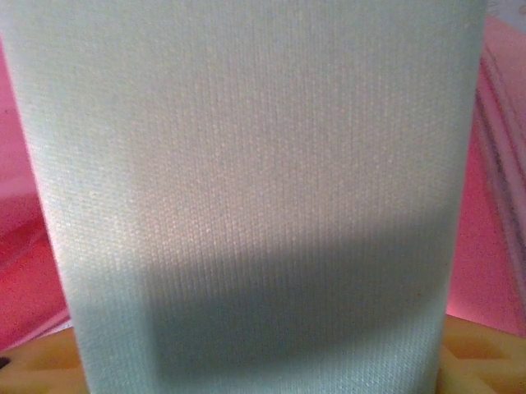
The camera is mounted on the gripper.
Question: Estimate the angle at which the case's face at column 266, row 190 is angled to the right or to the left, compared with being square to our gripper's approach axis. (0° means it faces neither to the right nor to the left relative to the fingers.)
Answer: 2° right

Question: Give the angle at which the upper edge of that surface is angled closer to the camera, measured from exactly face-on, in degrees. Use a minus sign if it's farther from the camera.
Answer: 7

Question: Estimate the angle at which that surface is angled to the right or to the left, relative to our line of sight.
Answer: 2° right

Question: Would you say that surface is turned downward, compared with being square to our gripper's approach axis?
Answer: No

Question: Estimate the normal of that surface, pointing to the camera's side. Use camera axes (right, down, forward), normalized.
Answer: x=0.03, y=0.13, z=-0.99

